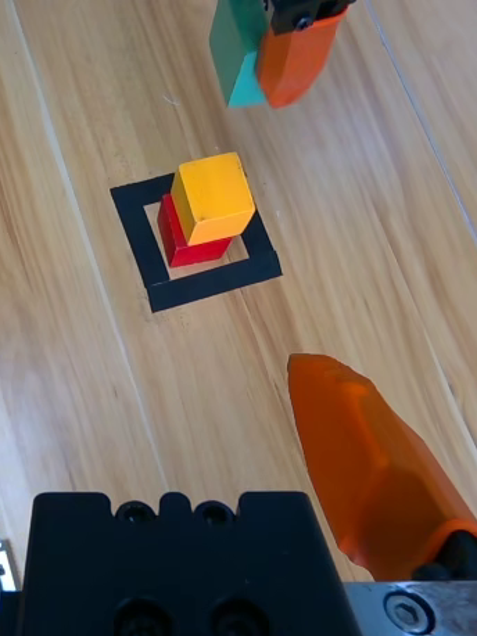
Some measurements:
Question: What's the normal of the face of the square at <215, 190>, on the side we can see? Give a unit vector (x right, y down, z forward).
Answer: (0.24, -0.22, -0.95)

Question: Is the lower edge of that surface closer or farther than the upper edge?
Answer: Closer

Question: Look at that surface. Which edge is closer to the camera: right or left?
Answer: Left

